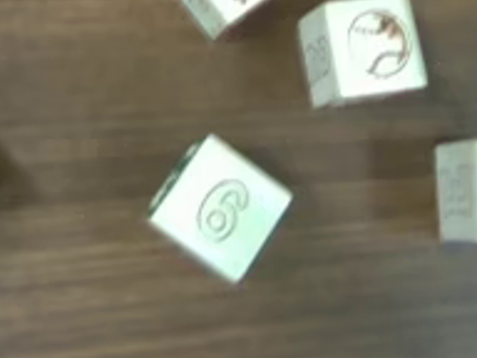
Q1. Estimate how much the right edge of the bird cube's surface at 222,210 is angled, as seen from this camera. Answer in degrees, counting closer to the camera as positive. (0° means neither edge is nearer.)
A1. -8

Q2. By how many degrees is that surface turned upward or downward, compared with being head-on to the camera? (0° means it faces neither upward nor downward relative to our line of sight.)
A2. 3 deg downward

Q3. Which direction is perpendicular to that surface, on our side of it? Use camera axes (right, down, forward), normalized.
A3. [0.16, 0.01, -0.99]

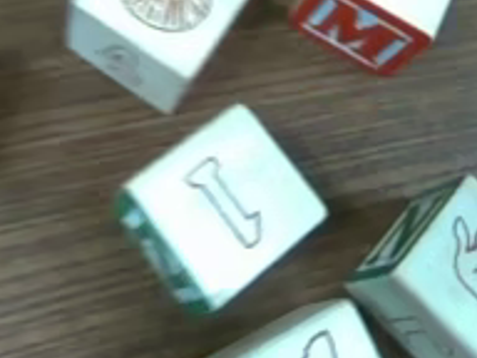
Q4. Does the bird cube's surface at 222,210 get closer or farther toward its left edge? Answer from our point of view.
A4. Closer

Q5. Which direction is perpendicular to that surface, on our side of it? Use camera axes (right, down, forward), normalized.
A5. [0.25, -0.17, -0.95]

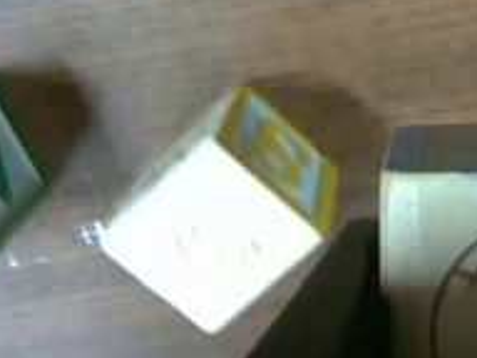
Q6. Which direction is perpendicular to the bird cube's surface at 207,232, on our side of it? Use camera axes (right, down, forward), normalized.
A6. [-0.17, 0.47, -0.87]

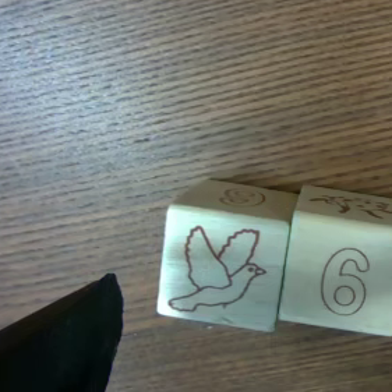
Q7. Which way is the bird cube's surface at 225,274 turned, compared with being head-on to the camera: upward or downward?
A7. Downward

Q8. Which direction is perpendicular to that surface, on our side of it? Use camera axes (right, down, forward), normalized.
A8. [-0.32, 0.24, -0.92]

